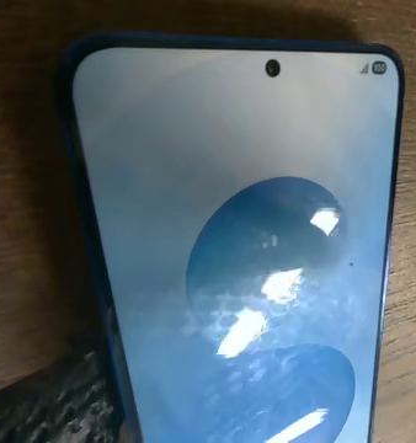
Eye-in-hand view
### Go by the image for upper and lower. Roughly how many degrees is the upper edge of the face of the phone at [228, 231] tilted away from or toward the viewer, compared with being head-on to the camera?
21 degrees toward the viewer

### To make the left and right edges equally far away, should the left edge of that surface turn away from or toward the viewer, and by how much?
Turn it 18 degrees away from the viewer

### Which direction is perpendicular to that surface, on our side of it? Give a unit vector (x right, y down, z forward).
x=0.24, y=0.33, z=-0.91

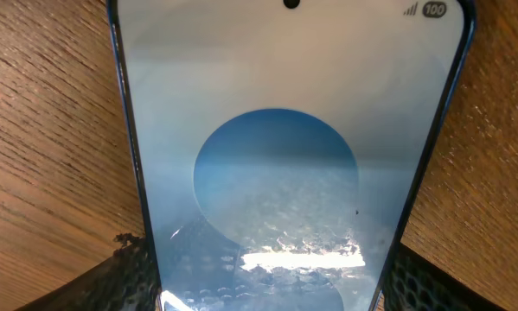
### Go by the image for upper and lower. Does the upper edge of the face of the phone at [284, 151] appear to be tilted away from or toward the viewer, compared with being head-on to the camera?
Toward the viewer

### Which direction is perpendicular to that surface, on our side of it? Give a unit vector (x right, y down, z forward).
x=-0.06, y=0.41, z=-0.91

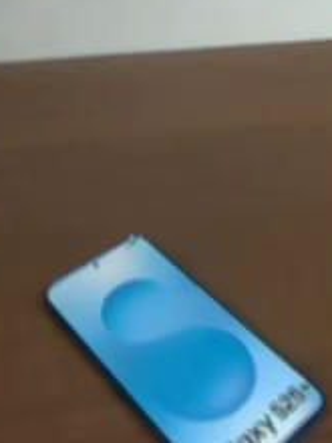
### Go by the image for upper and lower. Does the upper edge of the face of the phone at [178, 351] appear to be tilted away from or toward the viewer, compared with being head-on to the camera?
Away from the viewer

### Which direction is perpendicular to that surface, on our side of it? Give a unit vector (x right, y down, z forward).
x=-0.06, y=-0.74, z=-0.67

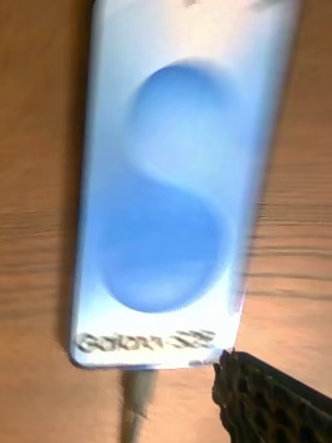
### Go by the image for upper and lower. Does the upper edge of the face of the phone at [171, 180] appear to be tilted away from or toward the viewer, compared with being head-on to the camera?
Toward the viewer

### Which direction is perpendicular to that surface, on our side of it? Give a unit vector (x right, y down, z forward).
x=0.40, y=0.31, z=-0.86

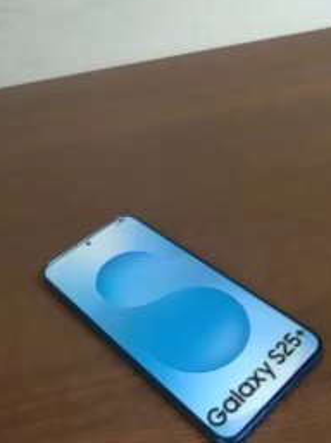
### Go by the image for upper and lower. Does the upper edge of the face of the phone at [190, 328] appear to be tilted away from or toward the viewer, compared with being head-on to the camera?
Away from the viewer

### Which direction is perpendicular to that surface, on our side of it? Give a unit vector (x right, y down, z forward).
x=-0.13, y=-0.75, z=-0.64

